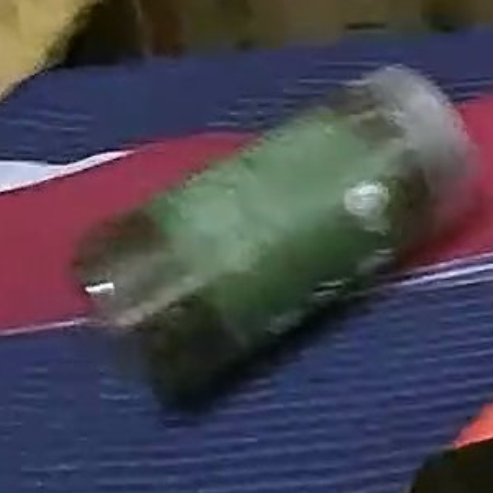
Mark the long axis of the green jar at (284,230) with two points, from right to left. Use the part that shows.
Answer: (456,110) and (116,351)
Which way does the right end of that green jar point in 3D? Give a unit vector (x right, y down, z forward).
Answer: x=0.79, y=-0.55, z=0.27
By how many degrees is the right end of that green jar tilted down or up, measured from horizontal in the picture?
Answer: 35 degrees up.
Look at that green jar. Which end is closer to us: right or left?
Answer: Left.
